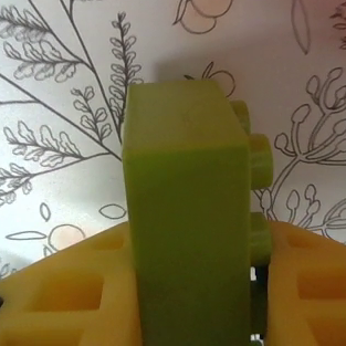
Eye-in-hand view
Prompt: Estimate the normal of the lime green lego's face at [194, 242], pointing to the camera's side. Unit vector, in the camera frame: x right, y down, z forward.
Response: [0.04, 0.49, -0.87]

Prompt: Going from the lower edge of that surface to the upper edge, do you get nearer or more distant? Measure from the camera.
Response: Nearer

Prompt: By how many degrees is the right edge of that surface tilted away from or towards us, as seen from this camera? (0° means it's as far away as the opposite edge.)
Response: Away by 6°

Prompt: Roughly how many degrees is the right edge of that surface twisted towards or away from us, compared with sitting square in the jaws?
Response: Away by 5°

